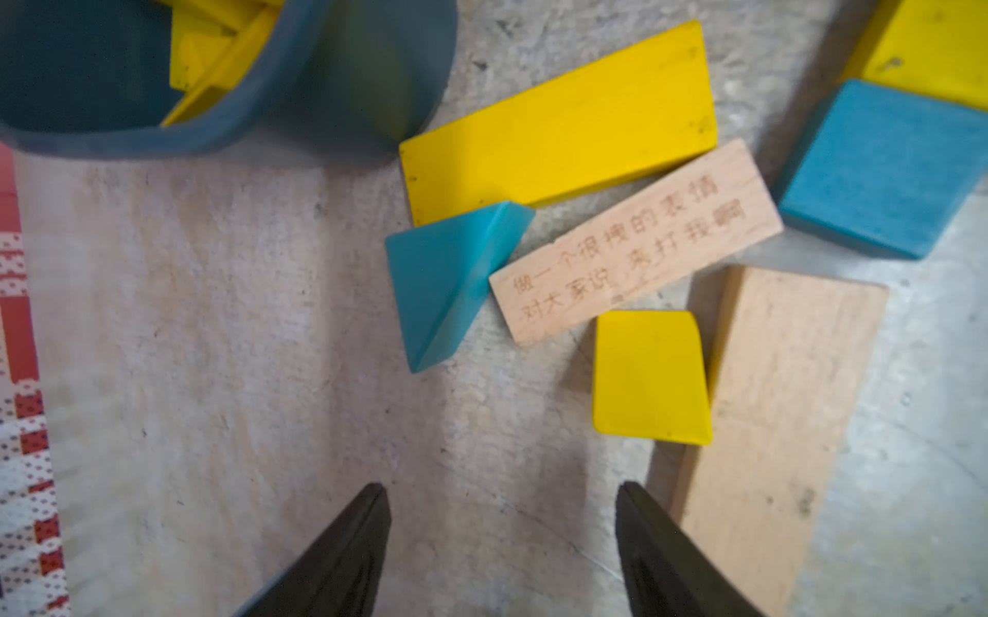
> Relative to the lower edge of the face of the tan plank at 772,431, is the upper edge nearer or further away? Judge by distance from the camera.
Nearer
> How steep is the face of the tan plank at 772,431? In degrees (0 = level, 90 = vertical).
2°
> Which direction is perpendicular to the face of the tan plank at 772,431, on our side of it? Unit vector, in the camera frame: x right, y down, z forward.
(-0.34, 0.13, -0.93)
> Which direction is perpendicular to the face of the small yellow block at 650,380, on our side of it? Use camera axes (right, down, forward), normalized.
(-0.37, -0.30, -0.88)
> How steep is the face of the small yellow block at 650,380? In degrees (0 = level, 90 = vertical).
25°
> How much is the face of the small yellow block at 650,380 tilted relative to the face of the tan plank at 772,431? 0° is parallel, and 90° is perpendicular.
25°
